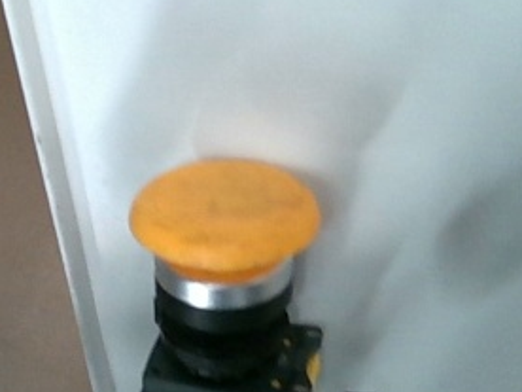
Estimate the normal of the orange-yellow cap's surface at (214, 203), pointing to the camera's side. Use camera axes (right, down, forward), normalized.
[0.06, -0.76, -0.64]
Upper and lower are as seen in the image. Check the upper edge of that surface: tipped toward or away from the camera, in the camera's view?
Away from the camera.
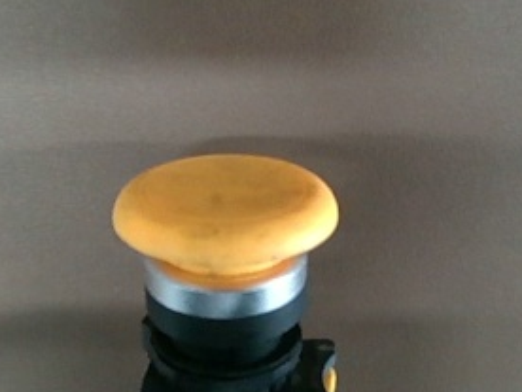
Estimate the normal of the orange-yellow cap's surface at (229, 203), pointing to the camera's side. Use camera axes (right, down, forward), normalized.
[0.00, -0.87, -0.49]
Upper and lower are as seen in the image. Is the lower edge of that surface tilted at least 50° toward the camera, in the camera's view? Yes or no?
Yes.
